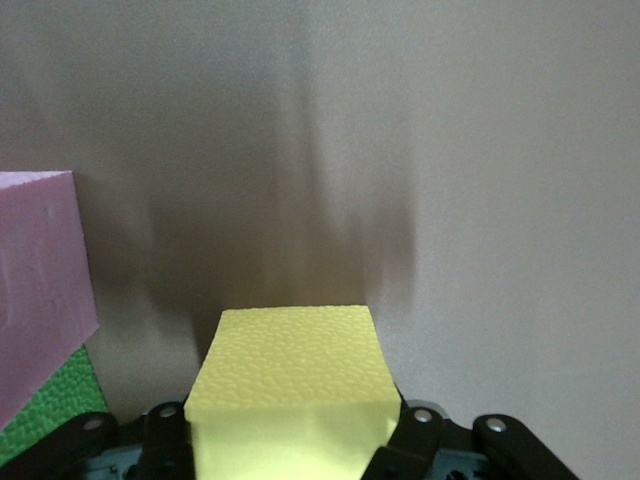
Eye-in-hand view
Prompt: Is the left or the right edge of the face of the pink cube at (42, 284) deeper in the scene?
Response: The right edge.

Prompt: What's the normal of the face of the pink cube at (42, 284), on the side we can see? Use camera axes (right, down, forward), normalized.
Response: [1.00, -0.01, 0.09]

